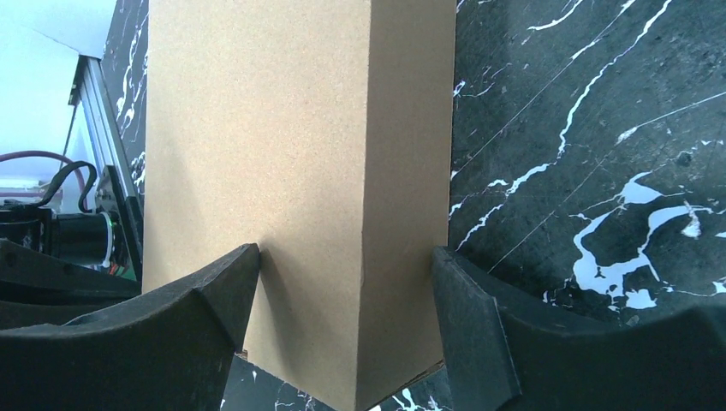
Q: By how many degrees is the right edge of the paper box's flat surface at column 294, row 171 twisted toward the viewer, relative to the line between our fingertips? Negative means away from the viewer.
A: 38
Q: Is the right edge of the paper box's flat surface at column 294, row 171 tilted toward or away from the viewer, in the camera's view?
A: toward the viewer
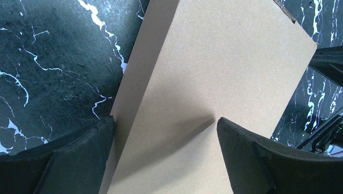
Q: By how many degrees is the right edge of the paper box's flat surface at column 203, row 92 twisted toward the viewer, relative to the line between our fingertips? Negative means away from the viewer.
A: -26
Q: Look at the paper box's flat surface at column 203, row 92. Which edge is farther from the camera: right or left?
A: the right edge
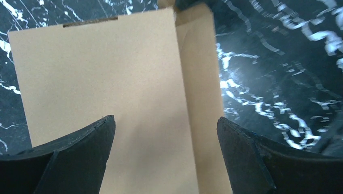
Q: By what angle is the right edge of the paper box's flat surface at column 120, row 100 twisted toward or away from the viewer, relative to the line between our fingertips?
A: away from the viewer by 1°
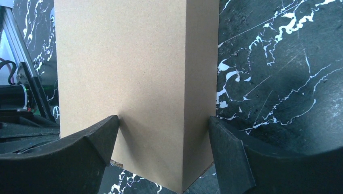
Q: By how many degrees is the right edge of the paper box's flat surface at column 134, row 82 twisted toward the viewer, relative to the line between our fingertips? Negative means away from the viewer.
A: 34
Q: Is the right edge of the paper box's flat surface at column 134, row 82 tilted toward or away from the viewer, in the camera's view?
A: toward the viewer
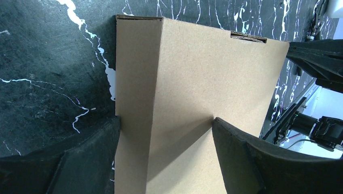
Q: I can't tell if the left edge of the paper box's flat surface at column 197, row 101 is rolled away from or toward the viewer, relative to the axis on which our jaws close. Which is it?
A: toward the viewer
